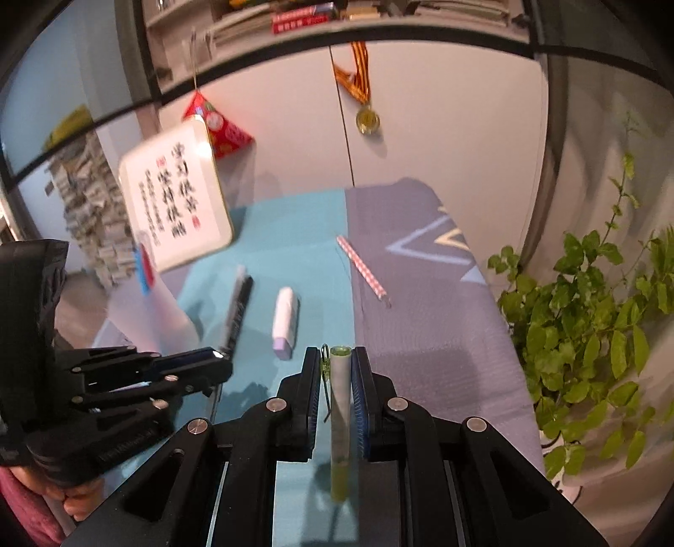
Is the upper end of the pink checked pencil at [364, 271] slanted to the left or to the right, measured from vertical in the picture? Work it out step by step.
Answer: Ends: upper [338, 236]; lower [390, 306]
Result: Left.
